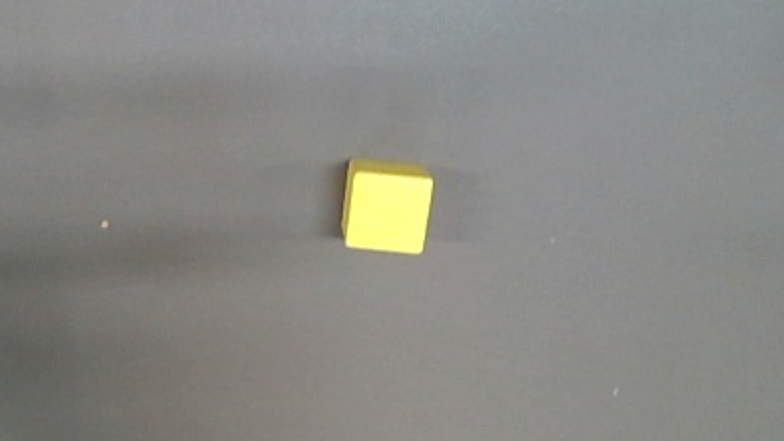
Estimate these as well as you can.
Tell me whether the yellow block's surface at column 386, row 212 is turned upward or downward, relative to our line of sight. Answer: Down.
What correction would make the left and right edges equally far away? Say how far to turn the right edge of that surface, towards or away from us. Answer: Turn it towards us by 3°.
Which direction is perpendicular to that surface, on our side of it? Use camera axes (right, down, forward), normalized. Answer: x=0.06, y=0.24, z=-0.97
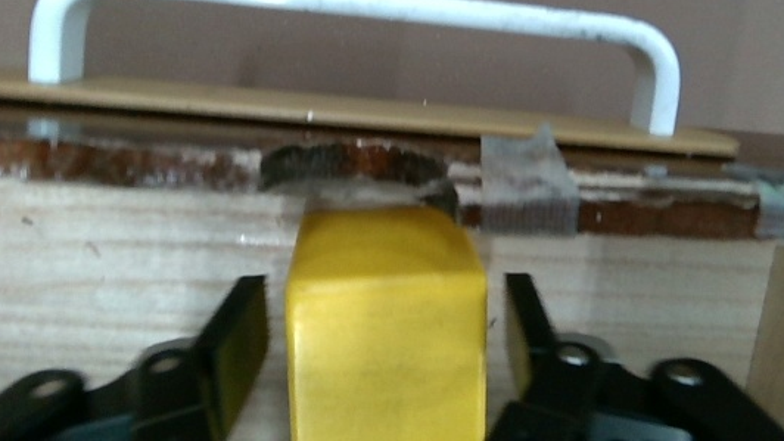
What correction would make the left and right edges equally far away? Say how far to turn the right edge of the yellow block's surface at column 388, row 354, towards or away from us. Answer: Turn it towards us by 3°.
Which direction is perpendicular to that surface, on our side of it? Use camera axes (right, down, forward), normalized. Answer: x=0.04, y=0.38, z=-0.92
